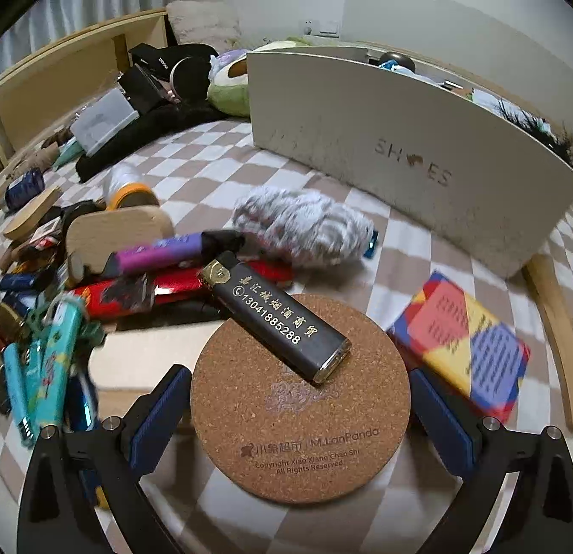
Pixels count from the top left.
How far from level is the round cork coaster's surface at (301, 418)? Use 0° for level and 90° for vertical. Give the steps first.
Normal (right, down, forward): [-0.03, -0.62, -0.79]
Up: [-0.03, -0.61, -0.80]
Result: 1°
